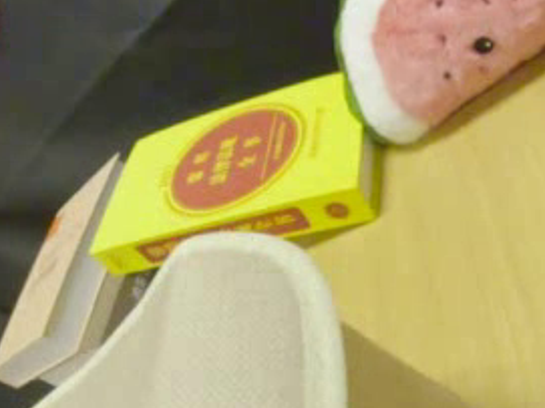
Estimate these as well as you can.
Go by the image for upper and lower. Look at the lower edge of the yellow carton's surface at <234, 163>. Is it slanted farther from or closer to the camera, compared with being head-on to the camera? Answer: closer to the camera
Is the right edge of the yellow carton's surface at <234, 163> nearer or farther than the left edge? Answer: nearer
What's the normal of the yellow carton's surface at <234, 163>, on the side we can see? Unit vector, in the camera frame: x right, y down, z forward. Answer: [-0.48, -0.62, -0.62]
